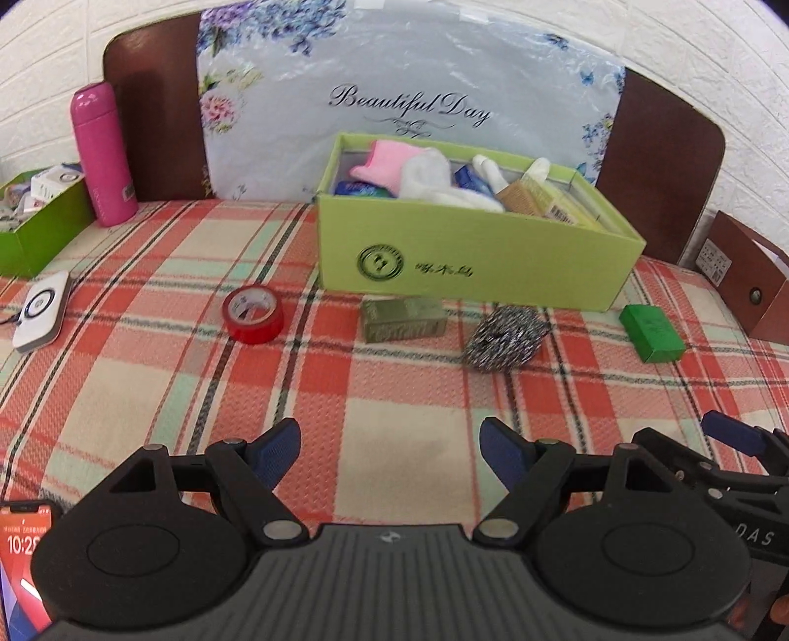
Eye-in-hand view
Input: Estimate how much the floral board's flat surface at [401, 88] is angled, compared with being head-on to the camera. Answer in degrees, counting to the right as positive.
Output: 0
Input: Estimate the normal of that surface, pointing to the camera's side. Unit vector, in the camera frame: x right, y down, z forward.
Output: (-0.02, 0.67, -0.74)
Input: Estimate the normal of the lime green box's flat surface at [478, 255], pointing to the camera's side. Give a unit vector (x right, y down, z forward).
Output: (0.03, 0.73, -0.69)
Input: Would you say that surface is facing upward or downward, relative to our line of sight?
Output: Downward.
